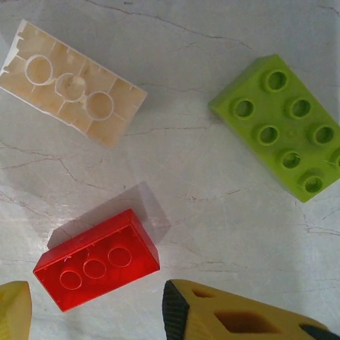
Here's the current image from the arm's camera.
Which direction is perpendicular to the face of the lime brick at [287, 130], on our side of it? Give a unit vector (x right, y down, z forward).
x=0.09, y=0.25, z=-0.97
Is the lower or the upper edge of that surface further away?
the lower edge
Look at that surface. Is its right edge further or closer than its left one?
further
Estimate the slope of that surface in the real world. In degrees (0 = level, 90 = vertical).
2°
